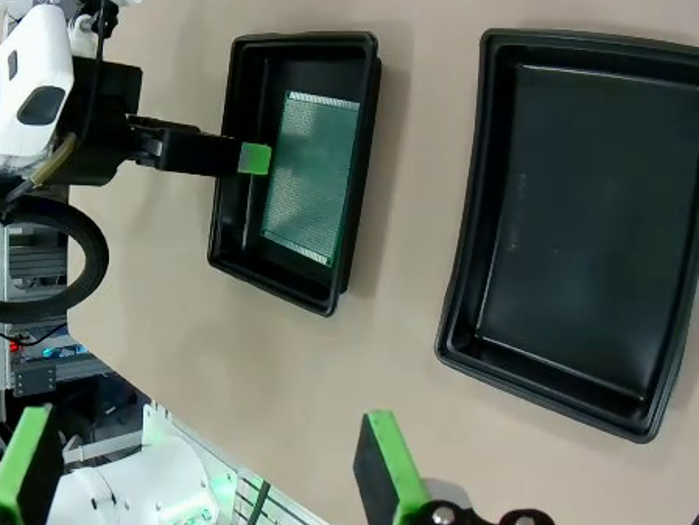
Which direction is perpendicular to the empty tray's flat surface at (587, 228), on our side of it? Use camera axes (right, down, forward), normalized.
(-0.60, 0.06, -0.79)
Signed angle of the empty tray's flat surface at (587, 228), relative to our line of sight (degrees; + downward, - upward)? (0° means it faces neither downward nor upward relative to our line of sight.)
0
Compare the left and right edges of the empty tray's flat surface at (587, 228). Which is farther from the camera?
Left
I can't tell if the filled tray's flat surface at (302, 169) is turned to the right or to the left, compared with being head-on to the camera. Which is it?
Left
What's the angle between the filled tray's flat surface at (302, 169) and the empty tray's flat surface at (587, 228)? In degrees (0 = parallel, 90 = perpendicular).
1°
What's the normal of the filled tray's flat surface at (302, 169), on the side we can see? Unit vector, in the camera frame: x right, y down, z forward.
(-0.61, 0.07, -0.79)
